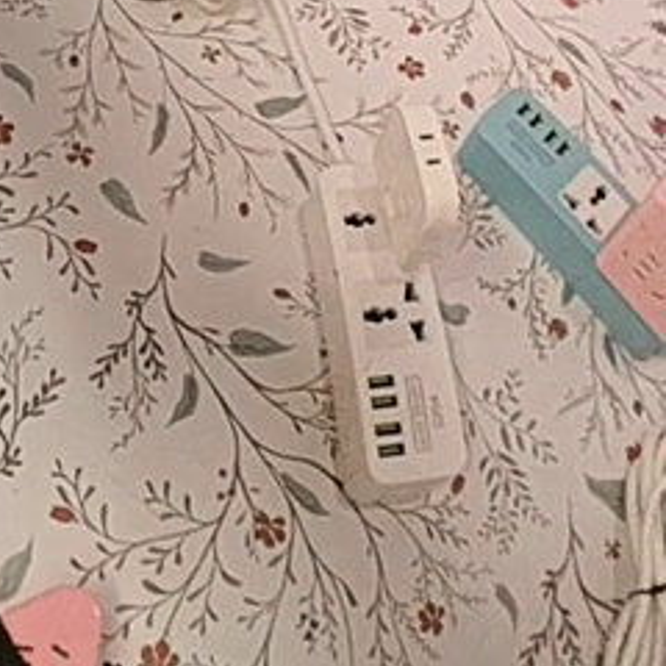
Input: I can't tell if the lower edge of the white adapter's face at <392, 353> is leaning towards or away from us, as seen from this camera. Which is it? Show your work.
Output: Normal (right, down, forward): x=0.27, y=-0.39, z=-0.88
Result: towards
